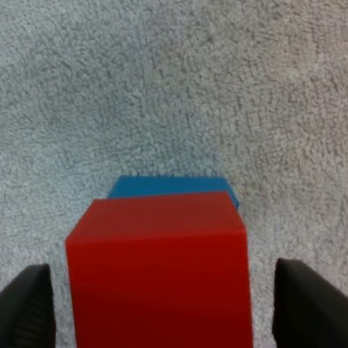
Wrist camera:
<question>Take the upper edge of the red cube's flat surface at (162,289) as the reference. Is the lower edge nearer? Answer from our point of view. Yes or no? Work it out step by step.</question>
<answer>Normal (right, down, forward): x=0.06, y=0.17, z=-0.98
Result: no</answer>
